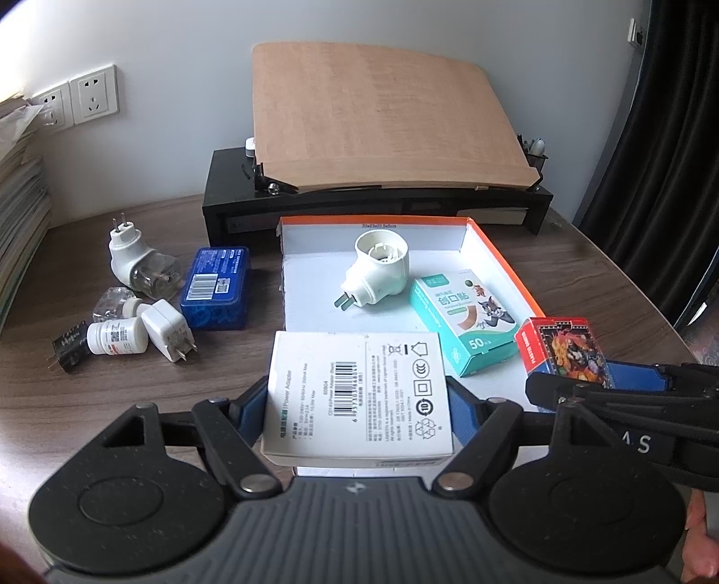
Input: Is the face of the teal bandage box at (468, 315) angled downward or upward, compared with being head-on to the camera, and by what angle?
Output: Upward by 47 deg.
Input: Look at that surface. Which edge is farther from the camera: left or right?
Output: The right edge.
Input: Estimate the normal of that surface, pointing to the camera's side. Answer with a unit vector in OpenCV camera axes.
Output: (0.09, -0.74, -0.67)
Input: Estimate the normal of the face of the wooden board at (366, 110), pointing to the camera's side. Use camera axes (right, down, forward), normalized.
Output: (0.25, -0.22, -0.94)
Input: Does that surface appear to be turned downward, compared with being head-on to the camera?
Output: No.
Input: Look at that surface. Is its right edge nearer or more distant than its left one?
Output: More distant.
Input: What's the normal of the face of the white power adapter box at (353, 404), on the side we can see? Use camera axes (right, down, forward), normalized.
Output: (0.02, -0.62, -0.78)
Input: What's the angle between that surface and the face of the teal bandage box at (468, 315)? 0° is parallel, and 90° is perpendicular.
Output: 10 deg.
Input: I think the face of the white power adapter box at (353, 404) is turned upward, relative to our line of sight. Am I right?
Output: Yes.
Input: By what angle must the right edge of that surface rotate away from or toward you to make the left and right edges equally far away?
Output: 0 deg.
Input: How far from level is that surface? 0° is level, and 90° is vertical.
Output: 11 deg.
